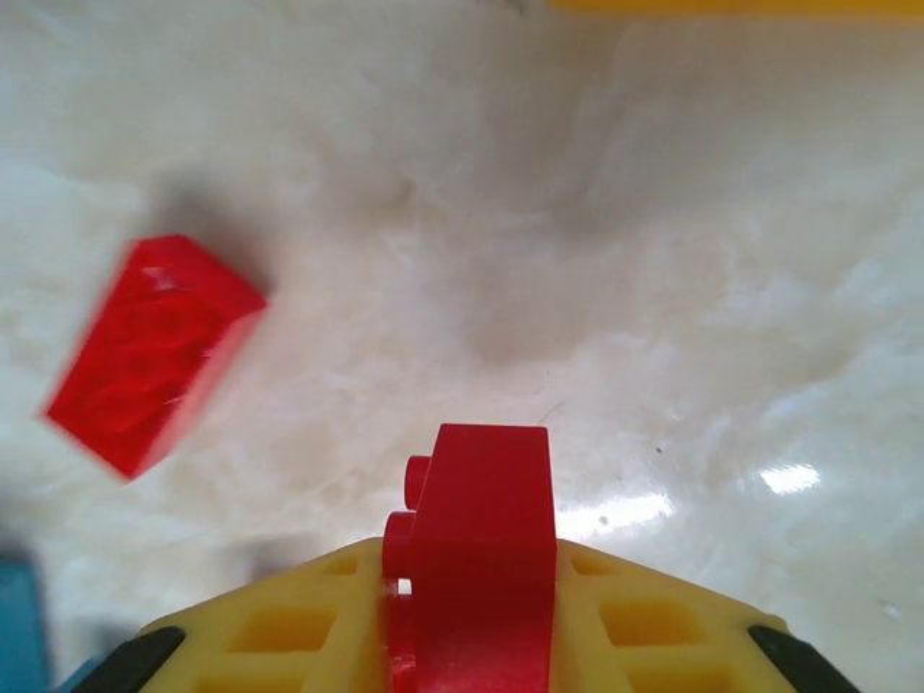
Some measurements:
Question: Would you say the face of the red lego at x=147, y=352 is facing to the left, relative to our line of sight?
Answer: Yes.

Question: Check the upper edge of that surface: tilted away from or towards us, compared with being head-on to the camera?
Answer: Towards us.

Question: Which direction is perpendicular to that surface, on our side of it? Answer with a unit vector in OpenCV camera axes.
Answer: (-0.19, 0.30, -0.94)

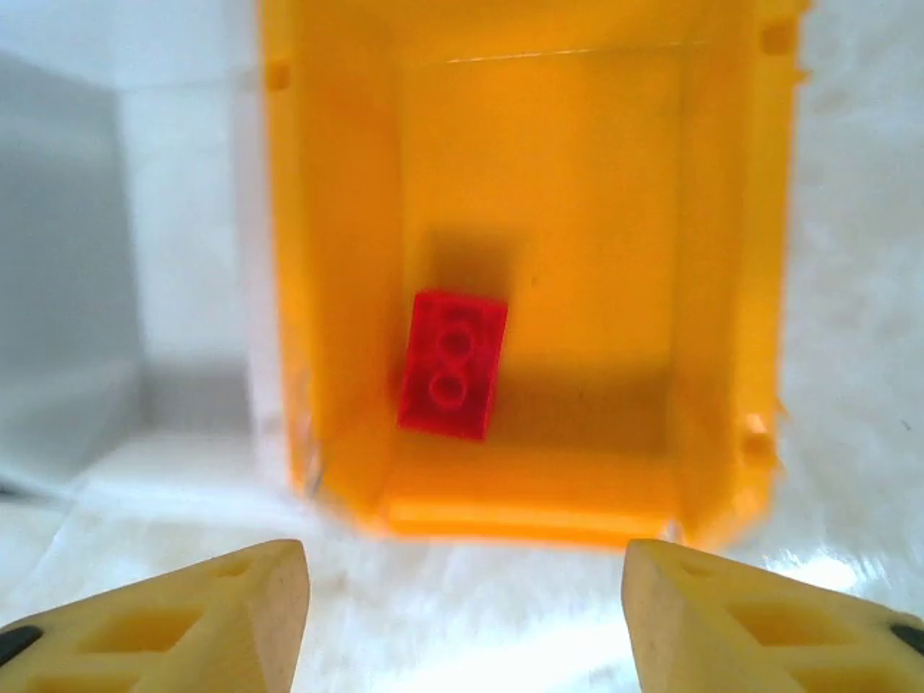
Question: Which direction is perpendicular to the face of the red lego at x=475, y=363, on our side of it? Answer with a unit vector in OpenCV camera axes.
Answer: (-0.24, 0.18, -0.95)

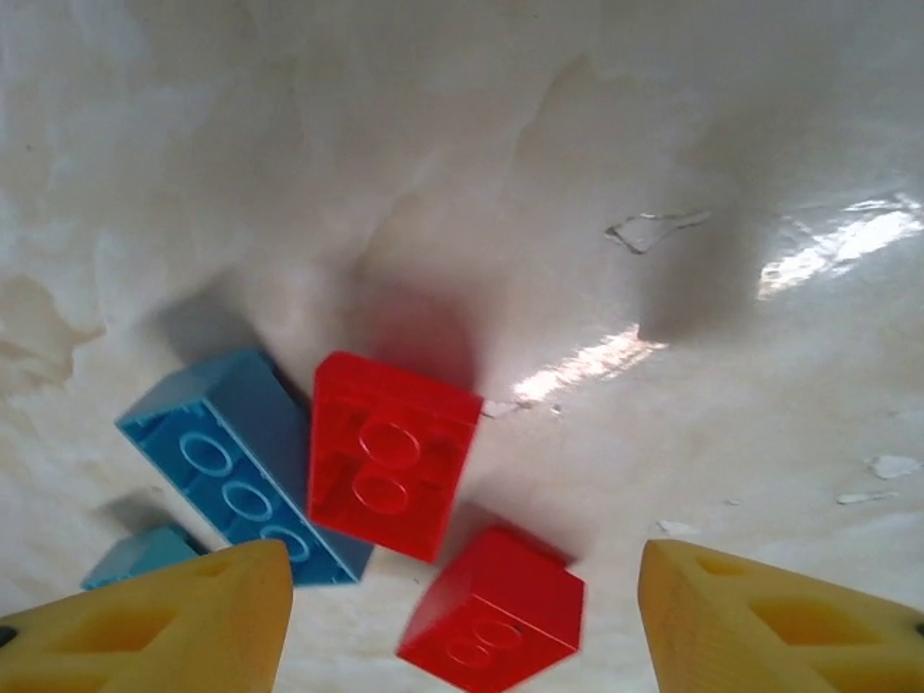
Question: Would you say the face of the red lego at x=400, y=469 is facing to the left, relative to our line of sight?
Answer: Yes.

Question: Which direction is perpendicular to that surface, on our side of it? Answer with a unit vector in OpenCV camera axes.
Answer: (-0.29, 0.53, -0.80)

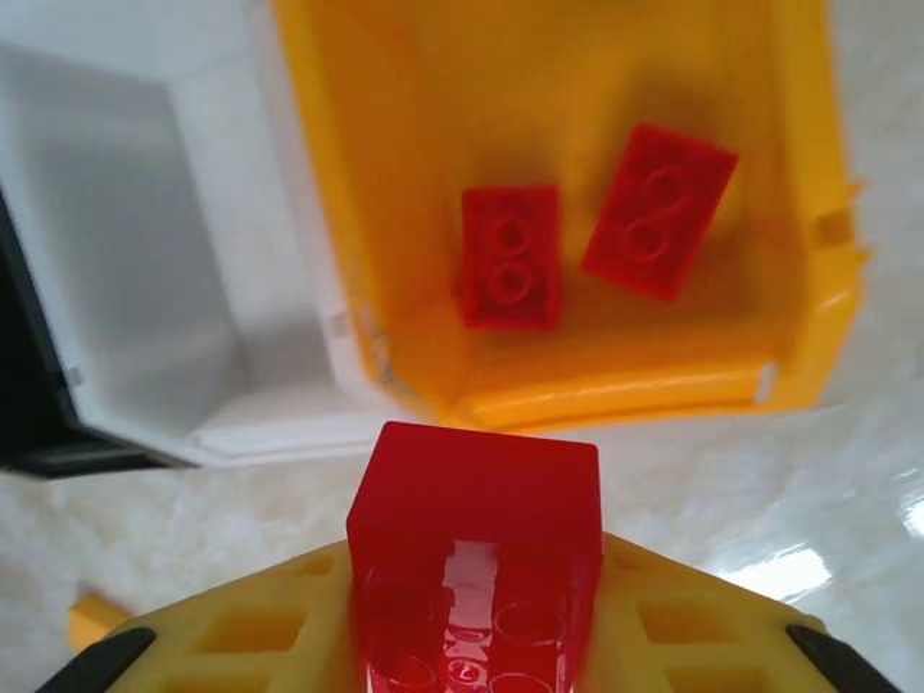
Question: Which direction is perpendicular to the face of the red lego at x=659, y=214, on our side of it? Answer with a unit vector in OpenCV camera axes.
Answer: (-0.48, 0.15, -0.87)

